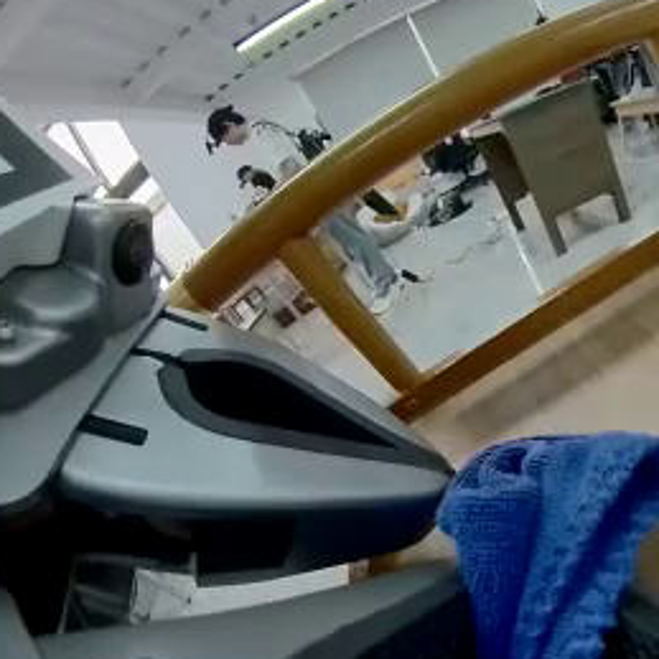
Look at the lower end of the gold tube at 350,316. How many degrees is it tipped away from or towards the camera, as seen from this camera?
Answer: Away by 11°.
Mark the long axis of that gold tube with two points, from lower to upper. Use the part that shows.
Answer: 411,386 and 288,240
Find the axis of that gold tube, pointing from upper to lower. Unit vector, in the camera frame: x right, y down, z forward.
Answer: x=0.65, y=0.74, z=0.17
